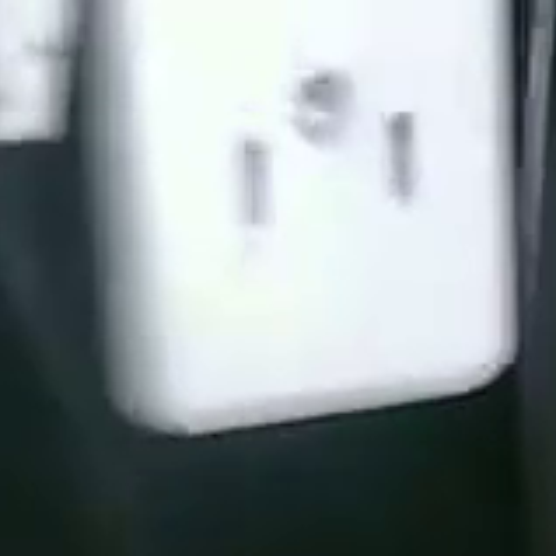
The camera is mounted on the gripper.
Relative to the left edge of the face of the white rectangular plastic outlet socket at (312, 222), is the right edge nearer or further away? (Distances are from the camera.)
further away
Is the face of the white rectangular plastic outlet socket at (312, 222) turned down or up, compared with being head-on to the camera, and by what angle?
3° up
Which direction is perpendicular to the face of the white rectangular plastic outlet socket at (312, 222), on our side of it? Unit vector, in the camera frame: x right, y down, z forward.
x=0.27, y=-0.03, z=-0.96
